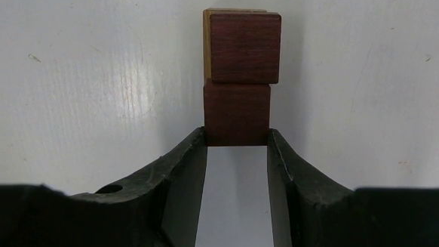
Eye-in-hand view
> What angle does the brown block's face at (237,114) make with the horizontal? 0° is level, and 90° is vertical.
3°
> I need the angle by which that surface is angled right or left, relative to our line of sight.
left by 1°
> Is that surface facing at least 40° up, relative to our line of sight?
no
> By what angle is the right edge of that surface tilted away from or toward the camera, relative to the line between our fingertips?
away by 1°
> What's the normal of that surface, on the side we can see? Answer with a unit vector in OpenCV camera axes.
x=-0.08, y=0.42, z=-0.91
